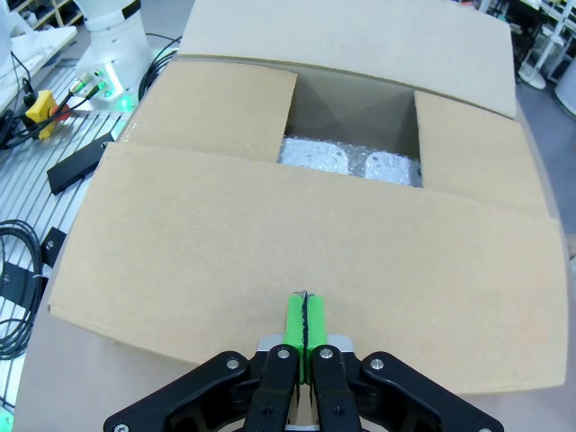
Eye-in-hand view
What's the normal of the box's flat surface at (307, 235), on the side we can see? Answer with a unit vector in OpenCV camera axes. x=0.03, y=-0.54, z=-0.84
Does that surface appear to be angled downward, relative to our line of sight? Nope.
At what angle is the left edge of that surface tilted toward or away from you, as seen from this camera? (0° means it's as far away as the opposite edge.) 5 degrees toward.
